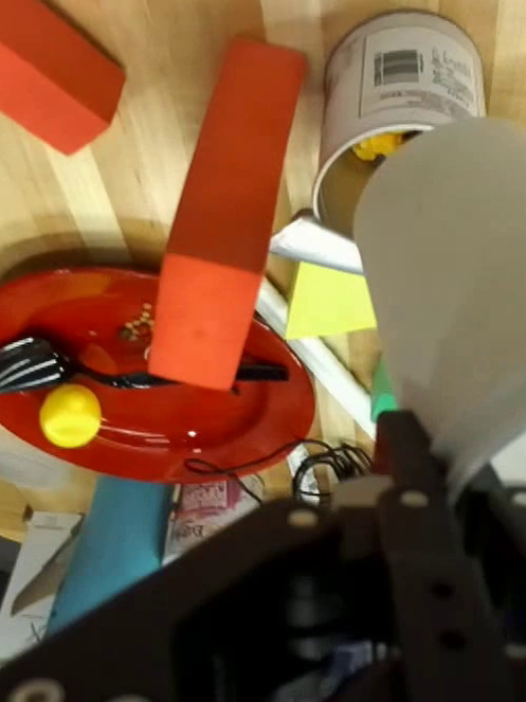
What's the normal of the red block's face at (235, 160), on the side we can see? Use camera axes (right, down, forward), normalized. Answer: [0.13, -0.62, -0.77]
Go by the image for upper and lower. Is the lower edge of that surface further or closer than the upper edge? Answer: Closer.
